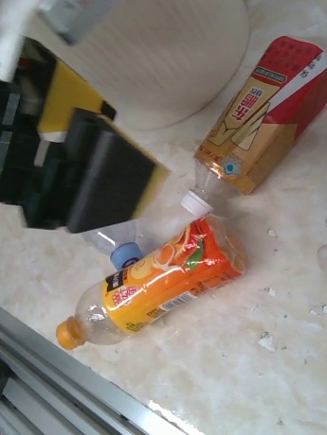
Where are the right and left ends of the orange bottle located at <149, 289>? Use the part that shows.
<234, 238> and <59, 343>
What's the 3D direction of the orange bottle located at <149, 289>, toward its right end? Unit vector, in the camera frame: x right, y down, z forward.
(0.79, -0.53, -0.31)
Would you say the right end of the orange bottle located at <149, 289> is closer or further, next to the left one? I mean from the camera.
closer
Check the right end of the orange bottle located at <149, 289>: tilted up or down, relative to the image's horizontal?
up
